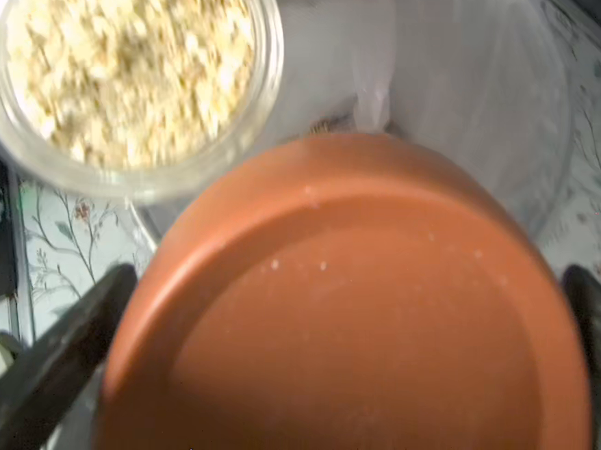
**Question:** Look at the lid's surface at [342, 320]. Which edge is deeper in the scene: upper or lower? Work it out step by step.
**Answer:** Normal (right, down, forward): [-0.02, 0.43, -0.90]
Result: Lower

